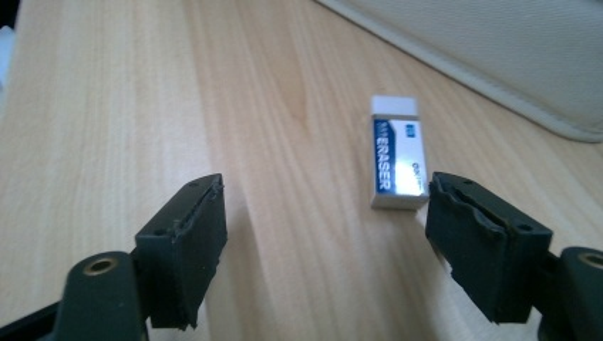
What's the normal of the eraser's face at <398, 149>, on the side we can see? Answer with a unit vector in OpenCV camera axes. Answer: (-0.06, -0.43, -0.90)
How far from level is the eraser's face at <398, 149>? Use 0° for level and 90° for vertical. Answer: 5 degrees
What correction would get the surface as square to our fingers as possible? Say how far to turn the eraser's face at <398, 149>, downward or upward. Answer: turn it downward by 43 degrees
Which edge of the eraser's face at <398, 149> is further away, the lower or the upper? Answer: the upper edge
